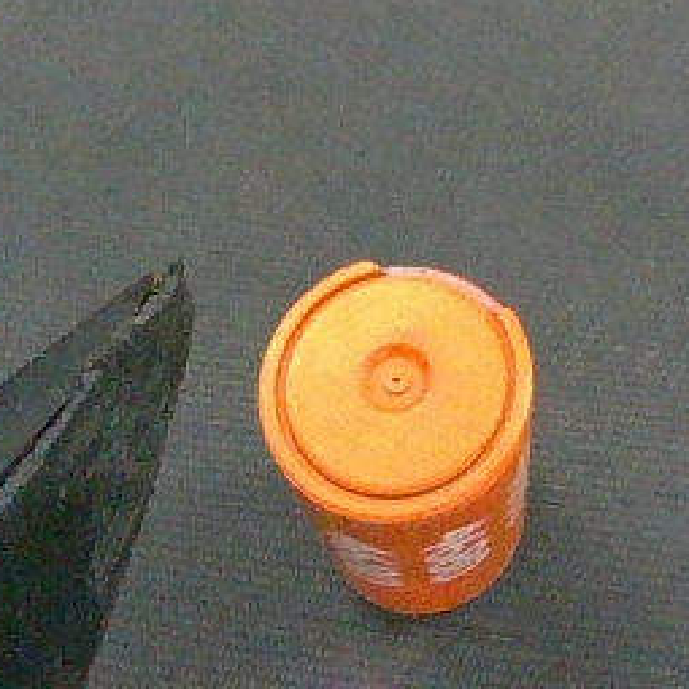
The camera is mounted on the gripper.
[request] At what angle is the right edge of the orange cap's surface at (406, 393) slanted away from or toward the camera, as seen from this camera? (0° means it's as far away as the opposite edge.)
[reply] 4 degrees toward the camera
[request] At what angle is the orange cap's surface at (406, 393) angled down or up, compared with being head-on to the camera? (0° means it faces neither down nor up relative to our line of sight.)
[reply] 21 degrees up
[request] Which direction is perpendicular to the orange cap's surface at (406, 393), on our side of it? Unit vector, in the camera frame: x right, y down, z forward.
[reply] [-0.11, -0.40, -0.91]
